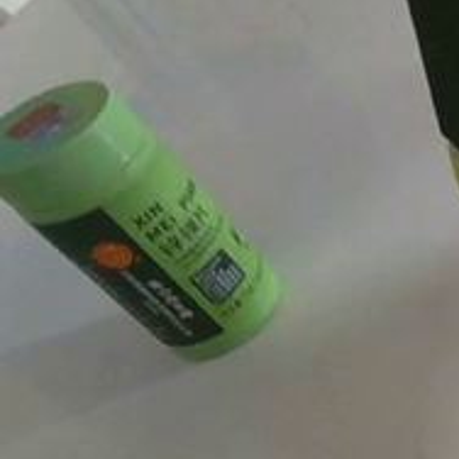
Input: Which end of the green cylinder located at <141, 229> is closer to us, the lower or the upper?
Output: upper
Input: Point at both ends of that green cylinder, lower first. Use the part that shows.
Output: <244, 342> and <25, 103>
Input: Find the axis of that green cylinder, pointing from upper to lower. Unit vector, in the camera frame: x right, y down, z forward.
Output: (0.51, 0.70, 0.49)
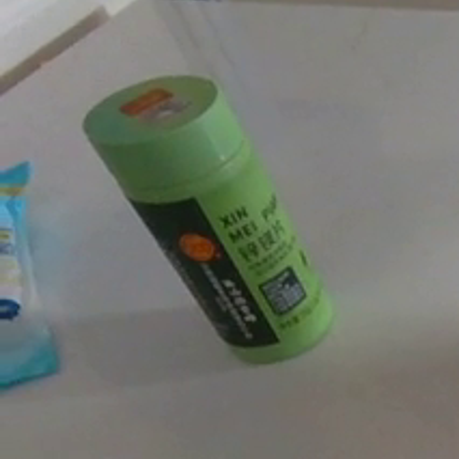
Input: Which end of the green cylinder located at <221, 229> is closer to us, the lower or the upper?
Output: upper
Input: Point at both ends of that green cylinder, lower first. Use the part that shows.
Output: <292, 356> and <137, 83>
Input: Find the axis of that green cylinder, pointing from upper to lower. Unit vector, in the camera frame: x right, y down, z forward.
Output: (0.38, 0.81, 0.45)
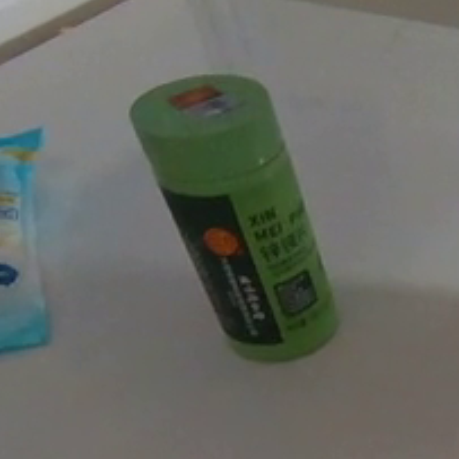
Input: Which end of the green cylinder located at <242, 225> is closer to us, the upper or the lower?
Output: upper
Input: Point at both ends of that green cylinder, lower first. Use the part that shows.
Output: <290, 358> and <189, 77>
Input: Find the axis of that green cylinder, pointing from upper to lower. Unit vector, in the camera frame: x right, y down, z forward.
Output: (0.25, 0.85, 0.47)
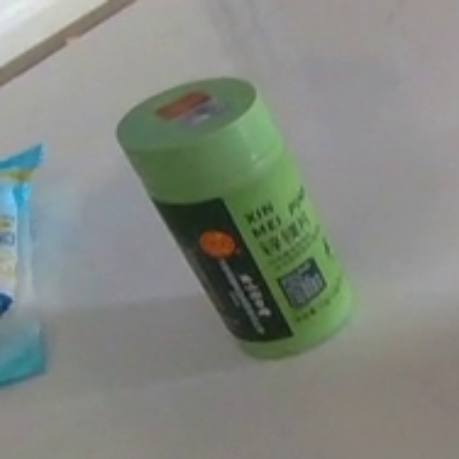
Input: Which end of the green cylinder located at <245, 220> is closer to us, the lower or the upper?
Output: upper
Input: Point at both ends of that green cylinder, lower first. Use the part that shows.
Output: <312, 346> and <174, 88>
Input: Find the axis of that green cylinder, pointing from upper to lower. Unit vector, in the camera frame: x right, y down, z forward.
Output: (0.39, 0.79, 0.48)
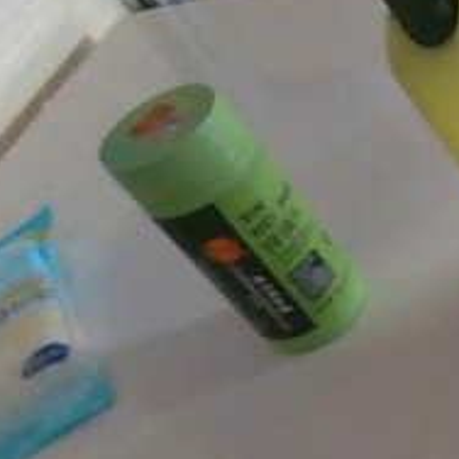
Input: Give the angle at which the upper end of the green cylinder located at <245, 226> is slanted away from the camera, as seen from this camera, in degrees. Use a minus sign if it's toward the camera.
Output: -28
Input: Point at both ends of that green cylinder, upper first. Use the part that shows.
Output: <145, 103> and <335, 337>
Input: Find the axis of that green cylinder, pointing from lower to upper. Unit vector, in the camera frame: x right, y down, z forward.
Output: (-0.54, -0.71, -0.45)
